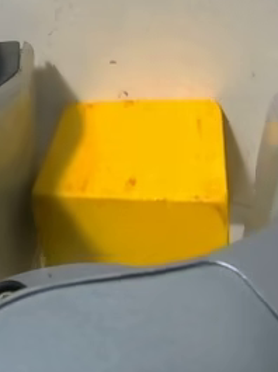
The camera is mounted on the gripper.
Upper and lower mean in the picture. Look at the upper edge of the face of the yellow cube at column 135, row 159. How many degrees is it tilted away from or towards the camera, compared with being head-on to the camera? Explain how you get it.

Normal (right, down, forward): x=-0.06, y=-0.78, z=-0.62
Result: Away by 55 degrees

